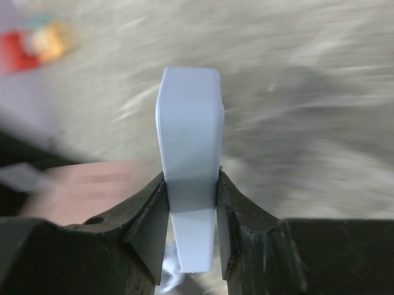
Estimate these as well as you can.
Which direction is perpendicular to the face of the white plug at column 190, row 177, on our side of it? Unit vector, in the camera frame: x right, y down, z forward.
[-0.02, 0.61, -0.79]

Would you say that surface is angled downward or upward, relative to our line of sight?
down

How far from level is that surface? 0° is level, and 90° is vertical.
44°

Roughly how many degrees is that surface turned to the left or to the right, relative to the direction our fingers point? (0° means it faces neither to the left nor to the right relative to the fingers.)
1° right

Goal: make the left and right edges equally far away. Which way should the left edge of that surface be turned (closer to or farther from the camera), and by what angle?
turn it 3° closer to the camera

